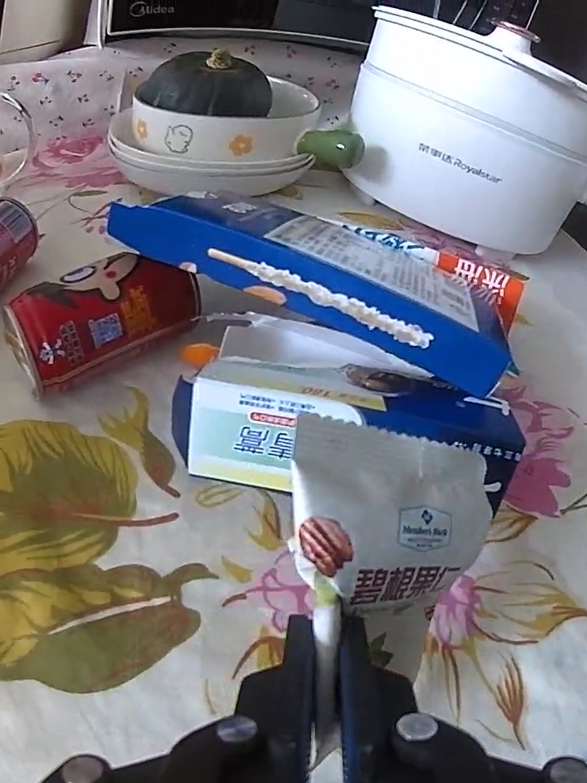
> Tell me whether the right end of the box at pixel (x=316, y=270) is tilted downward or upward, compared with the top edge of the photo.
Down
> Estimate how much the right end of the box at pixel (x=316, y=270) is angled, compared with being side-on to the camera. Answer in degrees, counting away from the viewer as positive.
-5
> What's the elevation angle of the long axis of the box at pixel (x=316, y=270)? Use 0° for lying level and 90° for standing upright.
5°
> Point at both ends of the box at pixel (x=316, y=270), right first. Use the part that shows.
(x=511, y=361) and (x=112, y=206)
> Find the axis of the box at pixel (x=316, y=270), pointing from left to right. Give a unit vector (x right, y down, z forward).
[0.93, 0.38, -0.02]
